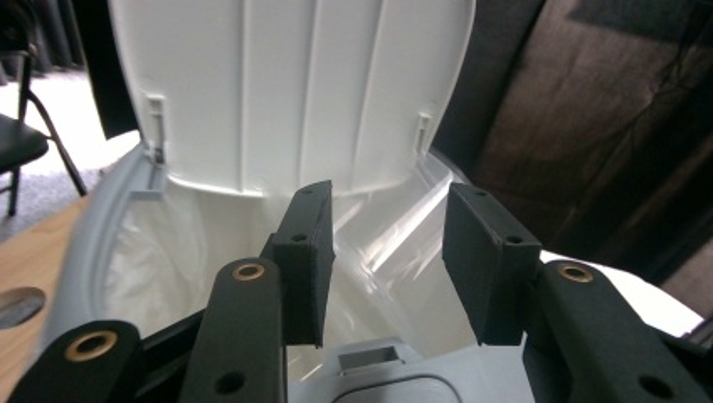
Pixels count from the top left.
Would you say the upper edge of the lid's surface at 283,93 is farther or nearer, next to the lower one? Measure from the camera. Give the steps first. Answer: Normal (right, down, forward): x=0.32, y=0.51, z=-0.80
Result: Nearer.
